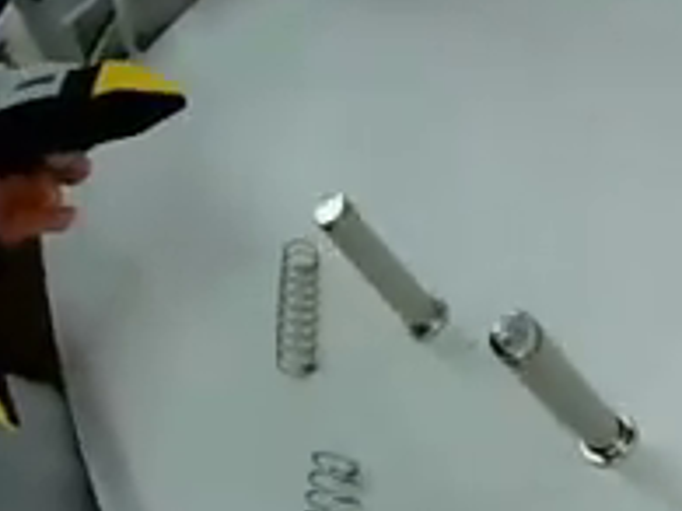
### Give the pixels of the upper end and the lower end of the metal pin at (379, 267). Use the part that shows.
(322, 201) and (439, 330)

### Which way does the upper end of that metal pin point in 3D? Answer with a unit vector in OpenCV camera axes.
x=-0.57, y=-0.55, z=-0.61

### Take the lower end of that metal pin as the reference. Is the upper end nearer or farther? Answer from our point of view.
nearer

